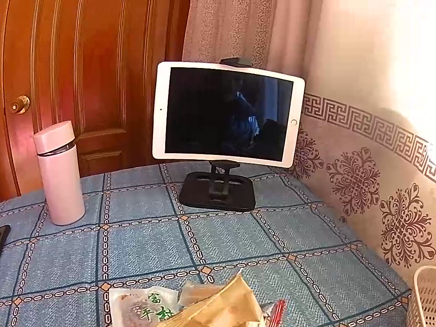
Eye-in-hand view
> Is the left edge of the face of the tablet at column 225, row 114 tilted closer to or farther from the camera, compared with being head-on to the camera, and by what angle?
Closer by 7 degrees.
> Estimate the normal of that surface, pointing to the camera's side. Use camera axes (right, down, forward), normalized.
[0.10, 0.18, -0.98]
